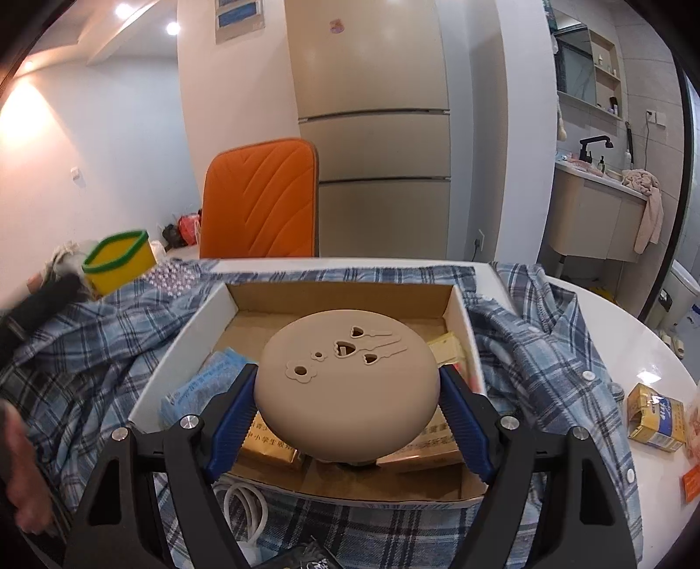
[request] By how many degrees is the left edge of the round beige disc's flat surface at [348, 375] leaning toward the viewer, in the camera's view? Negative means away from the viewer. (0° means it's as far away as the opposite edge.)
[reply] -1
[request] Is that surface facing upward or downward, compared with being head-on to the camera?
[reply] Upward.
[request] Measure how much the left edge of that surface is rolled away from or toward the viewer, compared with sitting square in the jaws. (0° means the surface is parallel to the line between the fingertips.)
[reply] Away from the viewer by 1°.
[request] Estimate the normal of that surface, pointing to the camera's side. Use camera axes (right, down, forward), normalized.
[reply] (-0.01, -0.82, -0.57)
